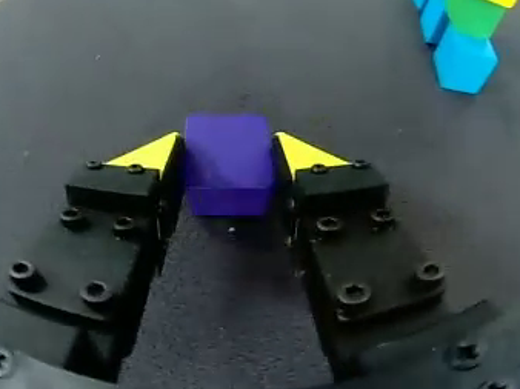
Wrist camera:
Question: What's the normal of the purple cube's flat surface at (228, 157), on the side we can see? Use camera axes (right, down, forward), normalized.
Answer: x=0.10, y=-0.30, z=-0.95

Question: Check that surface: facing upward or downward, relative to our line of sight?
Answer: up

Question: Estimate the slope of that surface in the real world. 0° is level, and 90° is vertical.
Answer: 3°

